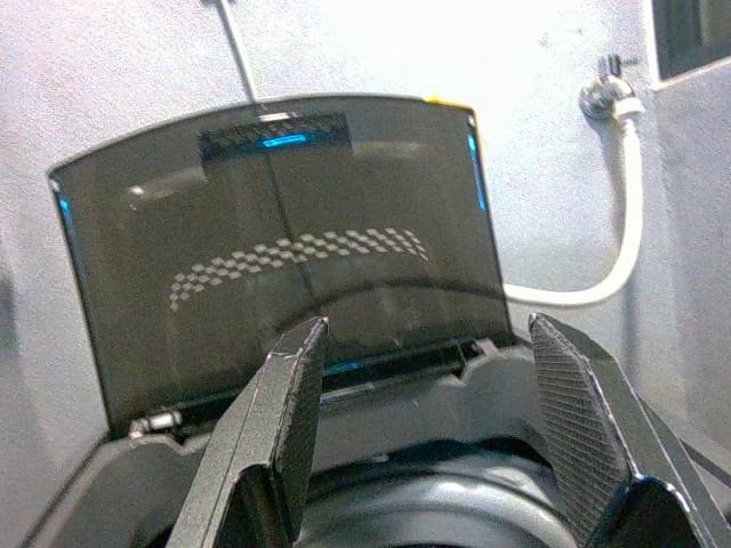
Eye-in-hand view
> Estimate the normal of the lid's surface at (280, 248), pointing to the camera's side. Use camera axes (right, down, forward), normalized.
x=0.16, y=0.11, z=-0.98
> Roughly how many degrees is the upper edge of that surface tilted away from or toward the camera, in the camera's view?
Toward by 3°.
